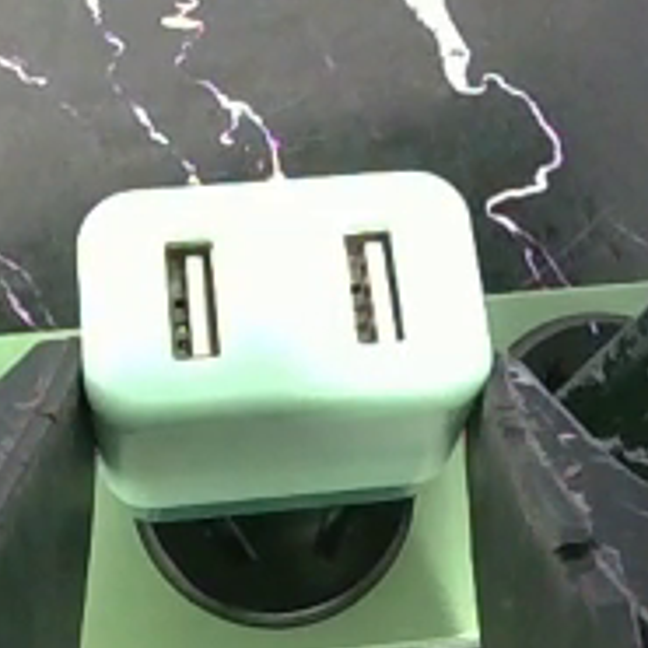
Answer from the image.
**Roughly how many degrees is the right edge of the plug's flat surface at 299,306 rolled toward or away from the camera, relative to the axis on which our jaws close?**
3 deg away from the camera

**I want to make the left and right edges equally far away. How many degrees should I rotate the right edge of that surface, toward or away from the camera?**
turn it 4 deg toward the camera

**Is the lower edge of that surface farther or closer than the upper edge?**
closer

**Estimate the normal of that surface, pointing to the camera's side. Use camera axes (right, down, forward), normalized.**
(0.08, -0.31, -0.95)

